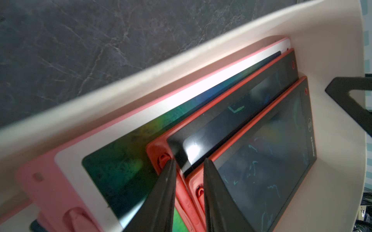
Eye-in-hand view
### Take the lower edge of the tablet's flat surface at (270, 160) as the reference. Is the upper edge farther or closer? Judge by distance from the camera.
Closer

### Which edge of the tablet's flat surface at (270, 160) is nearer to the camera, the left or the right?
The left edge

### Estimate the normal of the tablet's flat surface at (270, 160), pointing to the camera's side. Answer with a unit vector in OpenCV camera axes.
x=0.46, y=0.11, z=-0.88

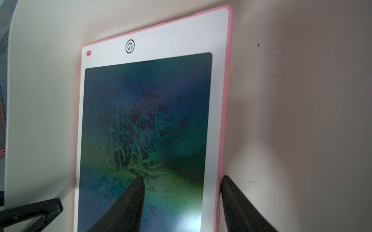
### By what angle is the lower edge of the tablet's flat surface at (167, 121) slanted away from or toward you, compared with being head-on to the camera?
11 degrees away from me

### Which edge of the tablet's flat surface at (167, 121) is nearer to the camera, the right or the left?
The right edge

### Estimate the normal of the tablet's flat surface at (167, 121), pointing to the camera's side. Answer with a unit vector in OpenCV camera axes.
x=-0.36, y=0.13, z=-0.92

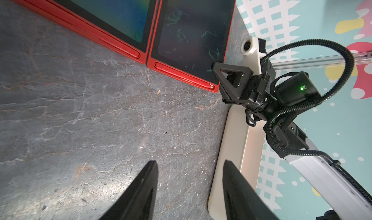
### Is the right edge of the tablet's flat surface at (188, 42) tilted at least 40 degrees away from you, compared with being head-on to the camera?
No

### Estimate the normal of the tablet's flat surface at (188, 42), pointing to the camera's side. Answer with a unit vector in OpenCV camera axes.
x=0.49, y=0.18, z=-0.85

